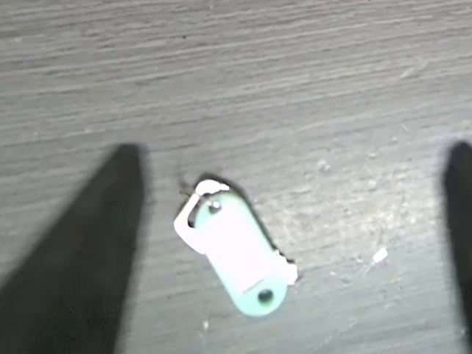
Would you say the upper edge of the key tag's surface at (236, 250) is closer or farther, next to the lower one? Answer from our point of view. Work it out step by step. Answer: Normal (right, down, forward): x=0.03, y=0.44, z=-0.90
Result: Closer.
